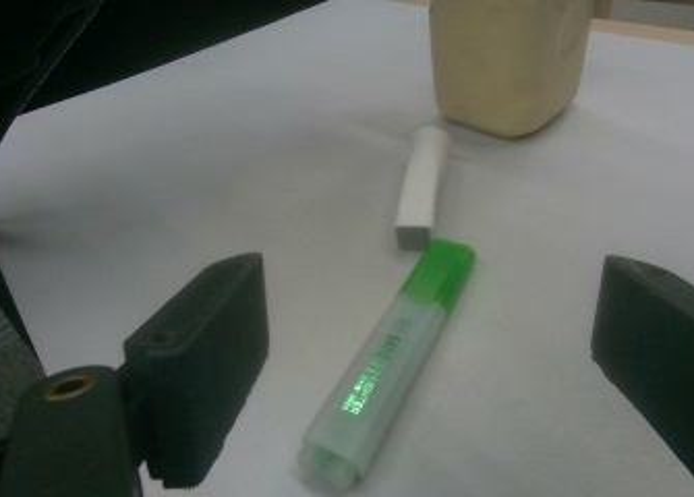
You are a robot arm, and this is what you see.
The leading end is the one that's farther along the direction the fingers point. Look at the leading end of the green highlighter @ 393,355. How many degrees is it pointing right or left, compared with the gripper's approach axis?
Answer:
right by 30 degrees
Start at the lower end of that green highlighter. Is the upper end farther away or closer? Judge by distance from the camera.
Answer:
farther away
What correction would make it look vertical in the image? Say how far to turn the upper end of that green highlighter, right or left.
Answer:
turn it left by 30 degrees
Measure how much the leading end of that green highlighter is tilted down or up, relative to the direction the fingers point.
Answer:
up by 27 degrees
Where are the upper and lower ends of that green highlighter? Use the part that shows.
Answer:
459,242 and 320,481
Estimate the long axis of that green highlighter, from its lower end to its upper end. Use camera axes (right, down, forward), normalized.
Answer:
(0.51, -0.62, 0.59)
